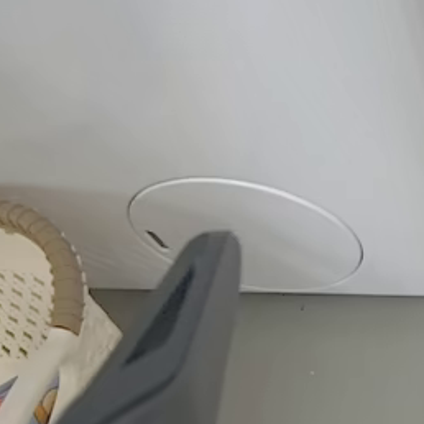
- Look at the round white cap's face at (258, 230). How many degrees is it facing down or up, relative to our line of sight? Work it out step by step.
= Normal (right, down, forward): [-0.22, 0.87, -0.44]
Result: 64° down
